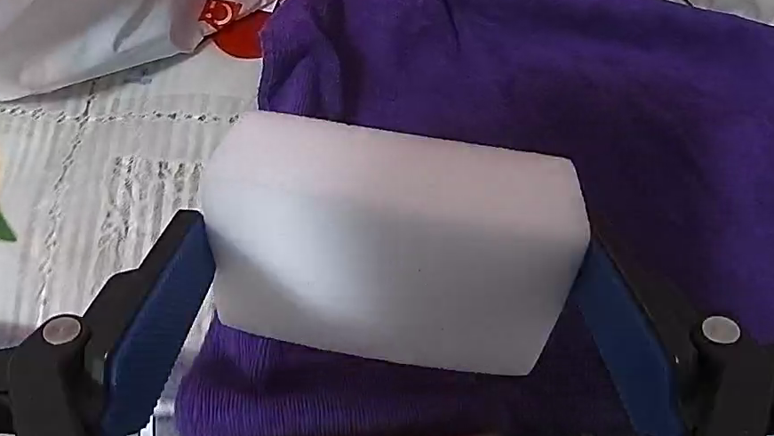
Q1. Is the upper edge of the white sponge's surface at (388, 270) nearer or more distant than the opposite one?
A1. Nearer.

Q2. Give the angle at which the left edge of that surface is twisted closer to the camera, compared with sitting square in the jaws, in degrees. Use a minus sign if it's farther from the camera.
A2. -8

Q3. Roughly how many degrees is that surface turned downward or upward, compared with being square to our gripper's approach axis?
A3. 0°.

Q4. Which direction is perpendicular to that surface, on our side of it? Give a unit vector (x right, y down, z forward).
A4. [-0.14, 0.50, -0.85]

